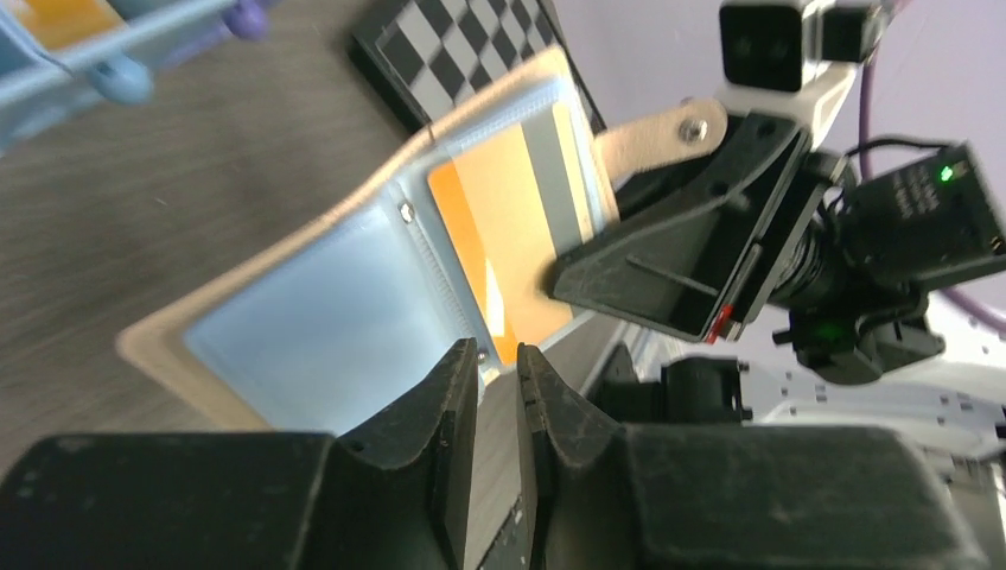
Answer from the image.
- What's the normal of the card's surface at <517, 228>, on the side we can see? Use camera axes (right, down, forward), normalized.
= [0.51, 0.39, -0.76]
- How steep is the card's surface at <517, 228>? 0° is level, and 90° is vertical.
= 39 degrees
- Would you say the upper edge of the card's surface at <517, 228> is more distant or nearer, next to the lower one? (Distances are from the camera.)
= Nearer
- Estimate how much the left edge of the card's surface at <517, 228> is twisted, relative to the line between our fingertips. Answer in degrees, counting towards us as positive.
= 31
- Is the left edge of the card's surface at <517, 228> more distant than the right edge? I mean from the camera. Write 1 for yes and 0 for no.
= 0
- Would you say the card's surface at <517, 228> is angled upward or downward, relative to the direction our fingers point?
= Upward
